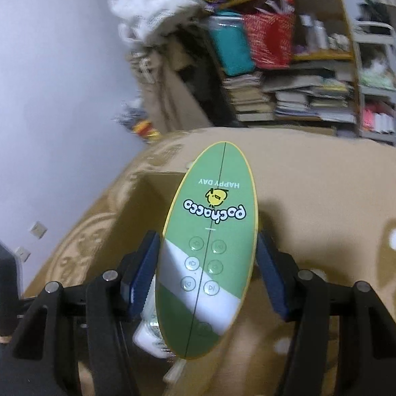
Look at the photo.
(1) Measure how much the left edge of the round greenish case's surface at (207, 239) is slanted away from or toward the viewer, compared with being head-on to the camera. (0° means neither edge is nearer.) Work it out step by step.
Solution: Normal (right, down, forward): (-0.12, -0.45, -0.89)
Result: away from the viewer by 5°
